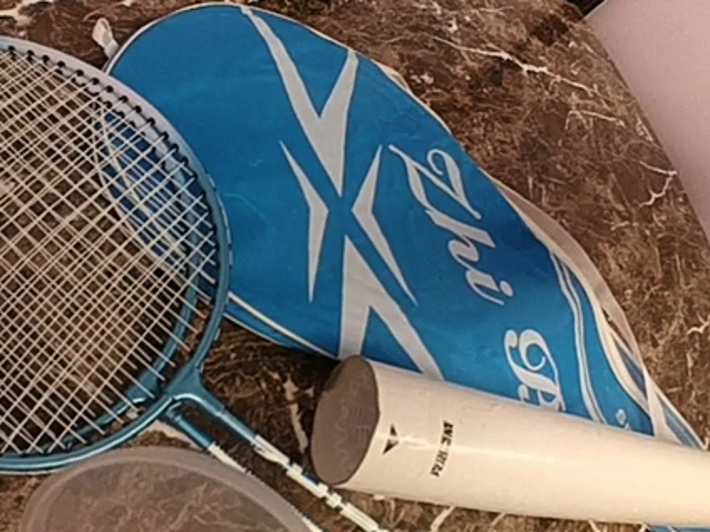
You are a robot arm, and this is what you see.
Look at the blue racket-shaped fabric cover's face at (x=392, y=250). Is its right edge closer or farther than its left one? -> farther
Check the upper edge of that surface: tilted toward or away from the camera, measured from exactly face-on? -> away from the camera
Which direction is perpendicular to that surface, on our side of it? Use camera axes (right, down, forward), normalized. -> x=0.46, y=-0.42, z=-0.78
